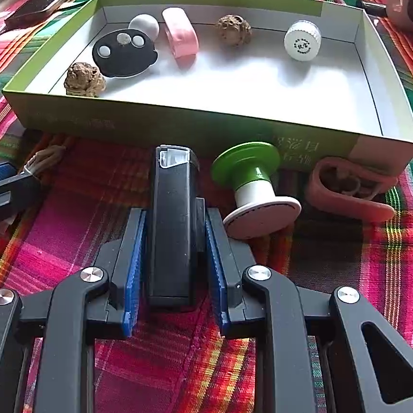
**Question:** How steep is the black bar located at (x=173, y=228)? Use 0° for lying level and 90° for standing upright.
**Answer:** 5°

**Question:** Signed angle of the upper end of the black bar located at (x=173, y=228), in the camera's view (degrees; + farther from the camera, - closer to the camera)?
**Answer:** 20

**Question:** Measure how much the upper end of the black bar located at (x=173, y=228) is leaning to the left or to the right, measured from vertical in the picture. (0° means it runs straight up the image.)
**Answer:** 1° left

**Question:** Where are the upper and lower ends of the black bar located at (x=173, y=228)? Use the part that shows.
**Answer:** (x=171, y=145) and (x=174, y=310)

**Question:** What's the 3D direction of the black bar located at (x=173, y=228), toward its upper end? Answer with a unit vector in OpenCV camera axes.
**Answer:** [-0.07, -0.92, 0.38]

